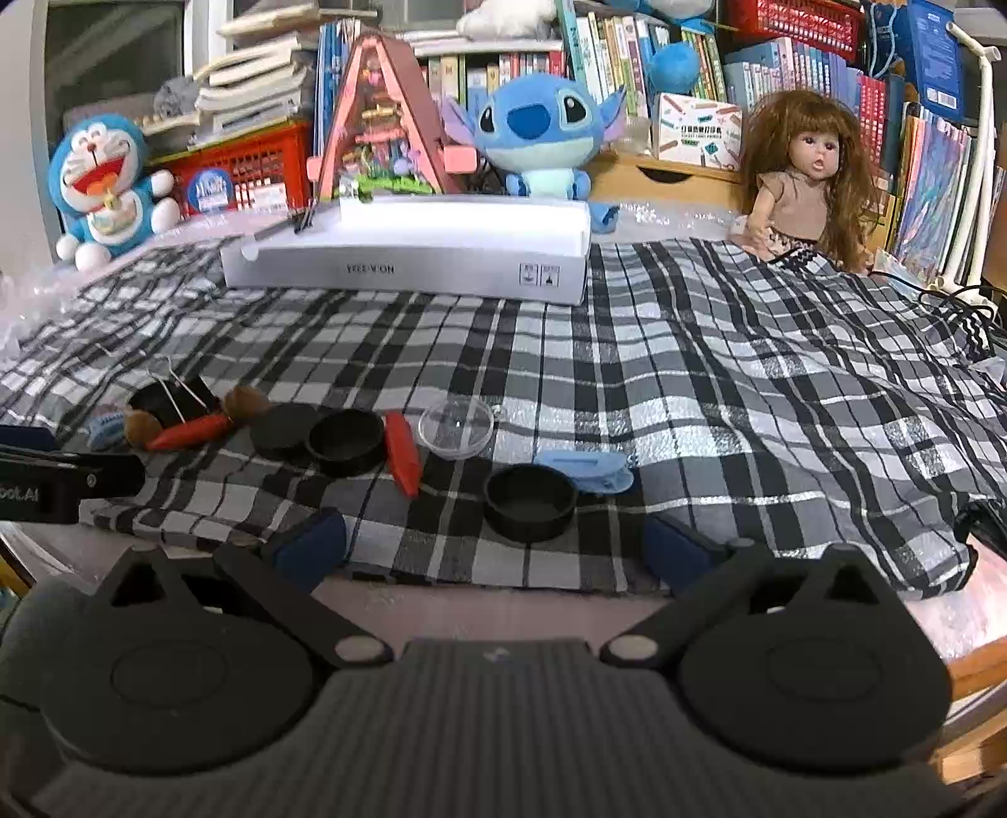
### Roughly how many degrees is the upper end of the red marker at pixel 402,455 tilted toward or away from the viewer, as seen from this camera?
42° away

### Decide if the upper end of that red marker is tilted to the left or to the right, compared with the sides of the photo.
left

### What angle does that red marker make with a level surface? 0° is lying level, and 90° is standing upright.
6°

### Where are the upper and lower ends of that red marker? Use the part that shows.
394,412 and 411,499

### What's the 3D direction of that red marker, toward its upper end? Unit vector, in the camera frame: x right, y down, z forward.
[-0.29, -0.66, 0.69]

